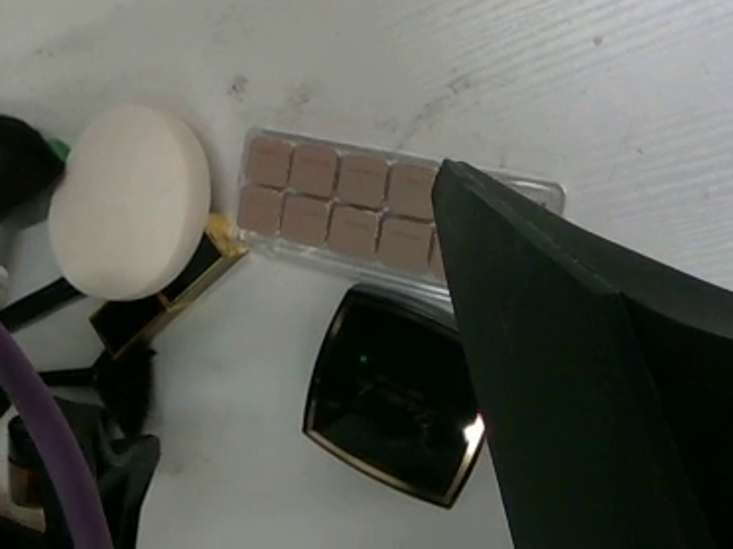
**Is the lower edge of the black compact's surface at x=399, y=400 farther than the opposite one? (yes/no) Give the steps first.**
Normal (right, down, forward): (-0.29, 0.11, -0.95)
Result: yes

